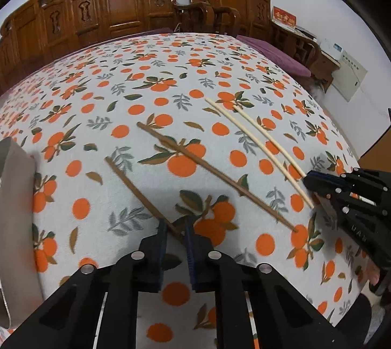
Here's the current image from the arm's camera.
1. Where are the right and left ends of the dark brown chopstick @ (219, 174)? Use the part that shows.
(296, 231) and (136, 123)
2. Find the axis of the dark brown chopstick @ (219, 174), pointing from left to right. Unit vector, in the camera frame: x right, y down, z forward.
(0.81, 0.55, -0.20)
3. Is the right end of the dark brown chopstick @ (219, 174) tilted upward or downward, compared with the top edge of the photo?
down
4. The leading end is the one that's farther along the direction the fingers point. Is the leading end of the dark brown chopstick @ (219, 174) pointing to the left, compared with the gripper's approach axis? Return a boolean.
true
